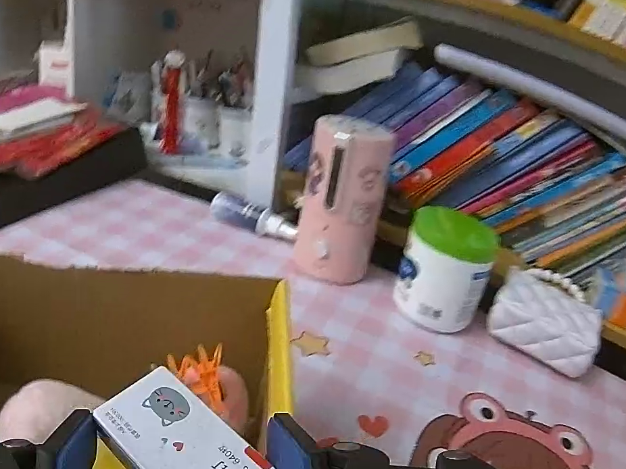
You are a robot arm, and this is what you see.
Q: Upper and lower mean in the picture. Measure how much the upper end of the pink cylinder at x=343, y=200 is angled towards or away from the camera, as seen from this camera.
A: 21 deg towards the camera
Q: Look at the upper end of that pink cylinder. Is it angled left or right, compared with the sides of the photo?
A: Right
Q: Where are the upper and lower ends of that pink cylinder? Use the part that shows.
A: x=357, y=119 and x=325, y=281
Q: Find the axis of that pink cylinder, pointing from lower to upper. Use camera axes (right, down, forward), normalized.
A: (0.18, -0.89, -0.42)
